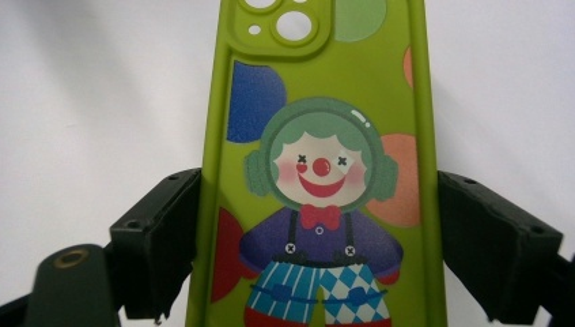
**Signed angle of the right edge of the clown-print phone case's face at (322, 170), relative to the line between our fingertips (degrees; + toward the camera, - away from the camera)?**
1

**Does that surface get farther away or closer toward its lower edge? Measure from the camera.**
closer

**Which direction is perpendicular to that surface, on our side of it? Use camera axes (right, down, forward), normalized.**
[-0.01, -0.19, -0.98]

